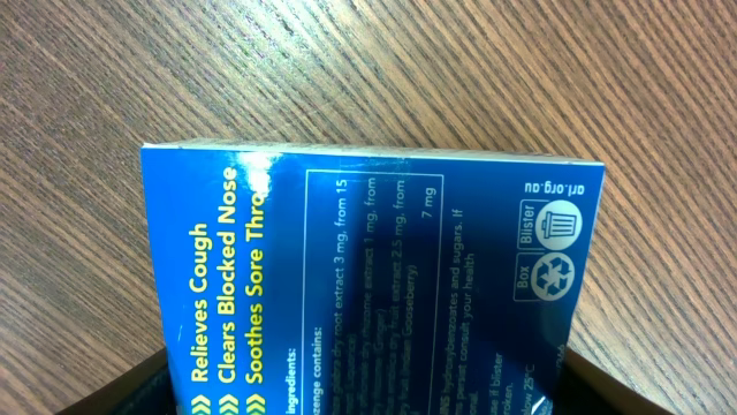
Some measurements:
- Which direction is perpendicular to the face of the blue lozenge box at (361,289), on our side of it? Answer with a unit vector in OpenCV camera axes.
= x=0.05, y=0.13, z=-0.99
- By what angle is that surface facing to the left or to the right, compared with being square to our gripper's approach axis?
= Right by 3 degrees.
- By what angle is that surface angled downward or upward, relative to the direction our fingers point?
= Up by 19 degrees.
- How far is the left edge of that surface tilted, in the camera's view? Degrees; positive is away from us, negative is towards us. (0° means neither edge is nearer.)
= -2
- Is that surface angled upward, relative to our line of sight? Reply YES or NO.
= NO
